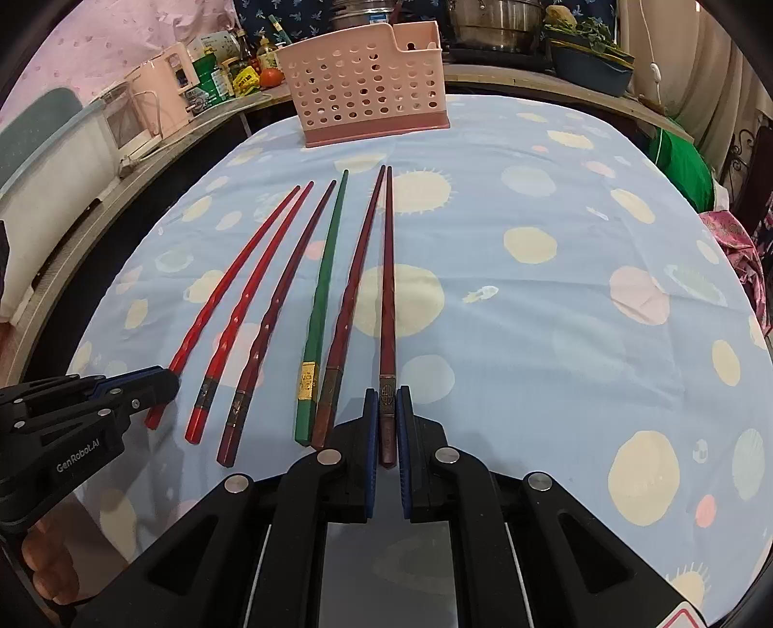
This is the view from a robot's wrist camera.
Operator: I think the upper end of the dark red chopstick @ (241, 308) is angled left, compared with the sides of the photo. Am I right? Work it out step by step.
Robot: Ends: upper (312, 181); lower (191, 442)
Result: Nope.
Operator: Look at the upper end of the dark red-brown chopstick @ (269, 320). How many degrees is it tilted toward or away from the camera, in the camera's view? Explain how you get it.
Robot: Ends: upper (334, 180); lower (223, 466)
Axis, lower to upper (right, down, forward): (0.13, -0.81, 0.57)
Result: 36 deg away.
